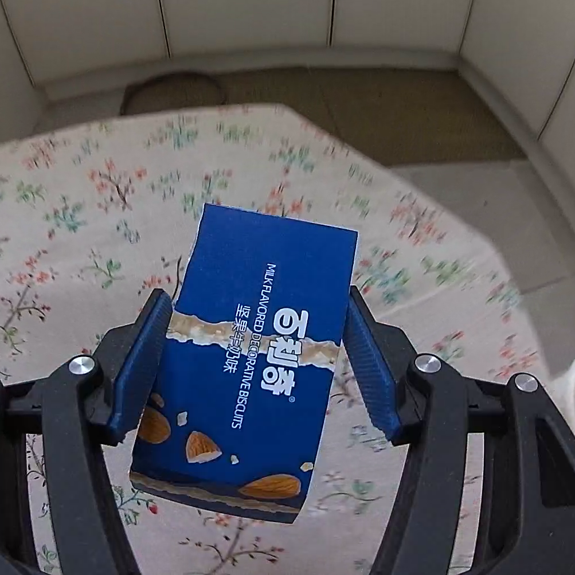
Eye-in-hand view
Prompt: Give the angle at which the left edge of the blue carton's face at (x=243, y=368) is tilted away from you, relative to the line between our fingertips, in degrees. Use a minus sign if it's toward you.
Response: 0

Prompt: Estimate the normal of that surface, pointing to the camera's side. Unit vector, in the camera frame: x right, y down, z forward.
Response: (0.09, -0.32, -0.94)

